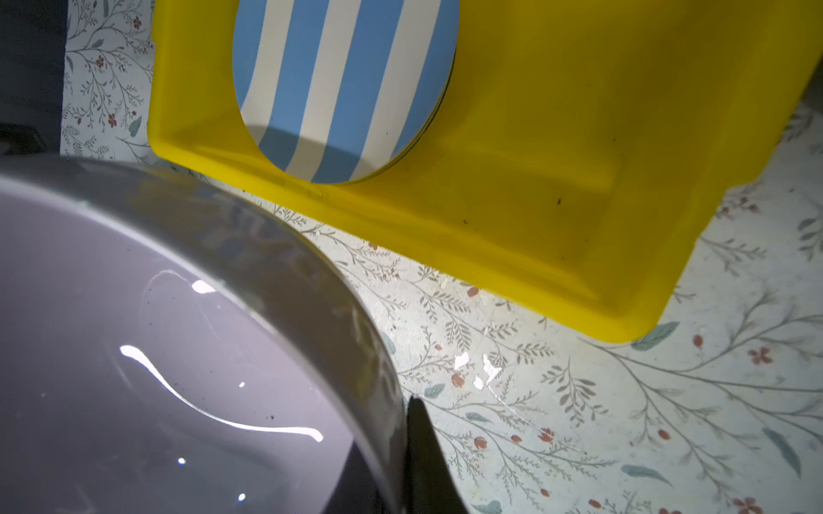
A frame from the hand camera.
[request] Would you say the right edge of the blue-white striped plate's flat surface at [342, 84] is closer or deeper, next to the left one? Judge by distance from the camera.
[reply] closer
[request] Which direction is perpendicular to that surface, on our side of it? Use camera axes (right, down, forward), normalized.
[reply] (-0.31, 0.10, -0.95)
